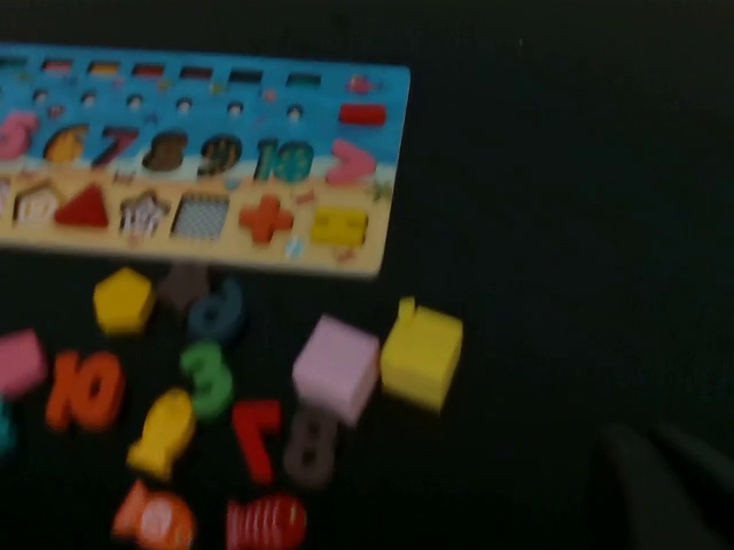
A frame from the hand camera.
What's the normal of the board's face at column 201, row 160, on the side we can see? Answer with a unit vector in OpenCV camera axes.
x=-0.02, y=-0.54, z=-0.84

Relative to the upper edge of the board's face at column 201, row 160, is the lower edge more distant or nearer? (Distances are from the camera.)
Nearer.

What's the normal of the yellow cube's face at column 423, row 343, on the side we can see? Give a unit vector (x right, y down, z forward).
x=-0.02, y=-0.53, z=-0.85

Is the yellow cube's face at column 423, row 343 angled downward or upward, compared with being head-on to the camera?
Up.

